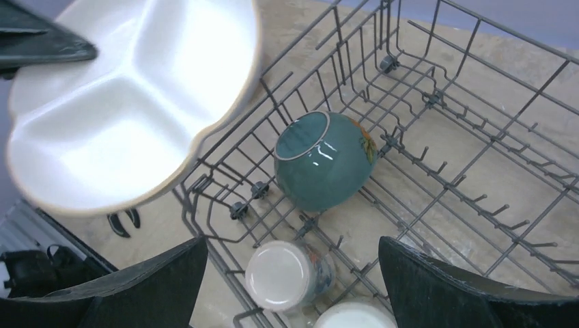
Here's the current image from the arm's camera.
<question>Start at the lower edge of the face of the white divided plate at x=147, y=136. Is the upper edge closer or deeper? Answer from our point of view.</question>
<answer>Deeper</answer>
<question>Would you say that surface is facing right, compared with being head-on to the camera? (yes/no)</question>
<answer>No</answer>
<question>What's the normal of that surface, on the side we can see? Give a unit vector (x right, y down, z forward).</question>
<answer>x=-0.39, y=-0.35, z=-0.85</answer>
